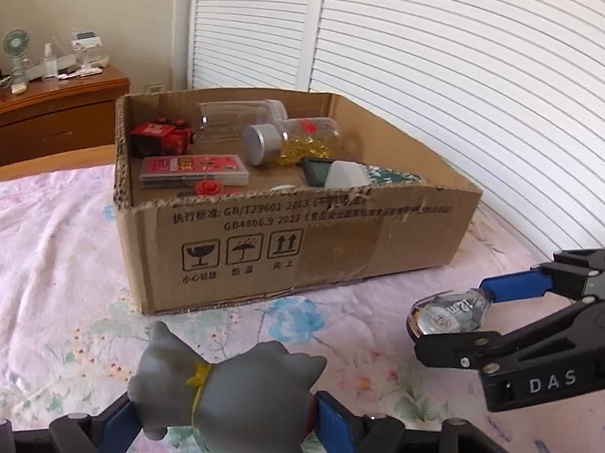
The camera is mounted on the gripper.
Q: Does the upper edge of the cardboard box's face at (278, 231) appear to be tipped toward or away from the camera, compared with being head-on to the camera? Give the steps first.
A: Normal (right, down, forward): (0.41, 0.56, -0.72)
Result: Toward
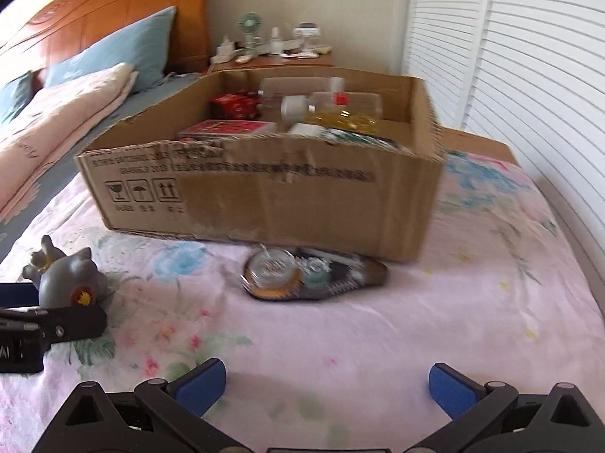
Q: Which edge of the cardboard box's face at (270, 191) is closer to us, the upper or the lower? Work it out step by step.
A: Normal (right, down, forward): (-0.23, 0.61, -0.76)
Result: Upper
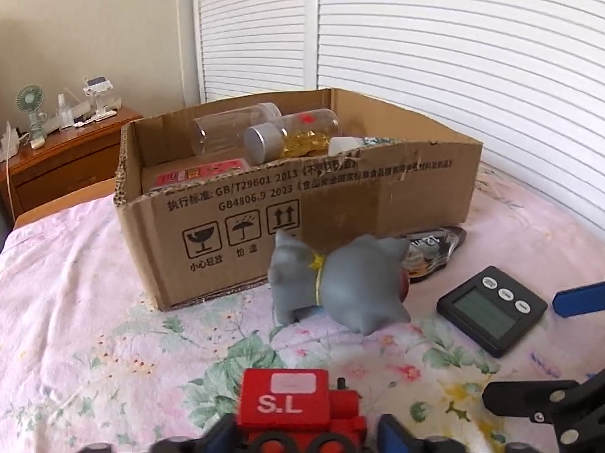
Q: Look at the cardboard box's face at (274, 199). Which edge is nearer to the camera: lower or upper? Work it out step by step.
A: Normal (right, down, forward): (0.42, 0.46, -0.78)
Result: Upper
